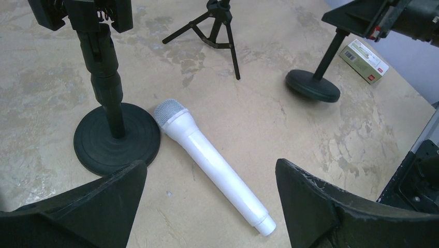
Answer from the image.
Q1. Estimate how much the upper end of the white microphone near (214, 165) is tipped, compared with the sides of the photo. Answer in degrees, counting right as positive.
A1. -40

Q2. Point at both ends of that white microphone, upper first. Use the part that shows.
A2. (162, 102) and (270, 233)

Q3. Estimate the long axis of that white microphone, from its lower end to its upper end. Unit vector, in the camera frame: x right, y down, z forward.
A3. (-0.64, -0.76, 0.08)

